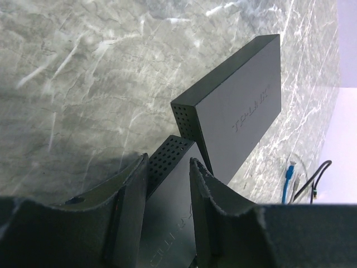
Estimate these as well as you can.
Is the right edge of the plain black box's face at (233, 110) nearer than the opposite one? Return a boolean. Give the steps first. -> Normal (right, down, forward): [0.73, 0.17, -0.66]
Result: false
